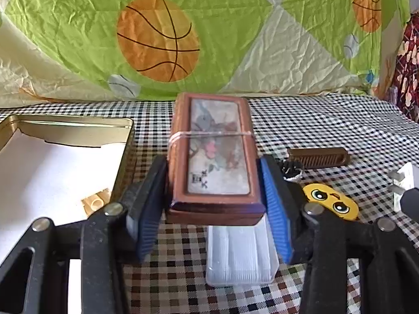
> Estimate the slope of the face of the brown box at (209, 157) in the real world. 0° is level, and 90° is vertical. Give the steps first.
Normal (right, down, forward): (0.11, -0.55, -0.83)
Up: (0.07, -0.83, -0.56)
Result: 22 deg.
